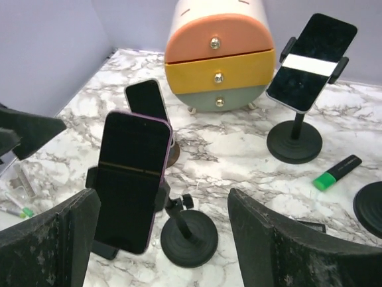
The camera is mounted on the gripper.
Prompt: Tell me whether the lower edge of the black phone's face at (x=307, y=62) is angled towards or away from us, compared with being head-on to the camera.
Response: Towards us

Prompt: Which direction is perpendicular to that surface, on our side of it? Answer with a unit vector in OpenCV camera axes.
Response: (-0.20, -0.13, -0.97)

